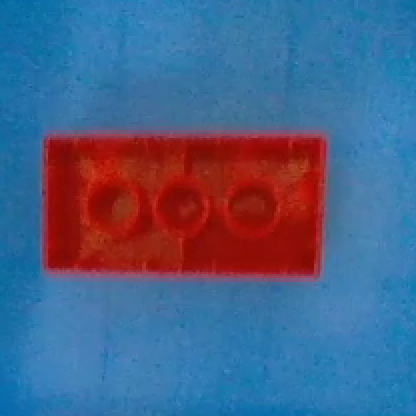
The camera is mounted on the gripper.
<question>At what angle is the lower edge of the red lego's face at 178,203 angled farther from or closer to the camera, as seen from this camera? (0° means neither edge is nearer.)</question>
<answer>Closer by 3°.</answer>
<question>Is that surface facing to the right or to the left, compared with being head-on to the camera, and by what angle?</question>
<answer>Left by 4°.</answer>
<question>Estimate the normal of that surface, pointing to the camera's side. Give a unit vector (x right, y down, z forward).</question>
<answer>[-0.04, -0.04, -1.00]</answer>
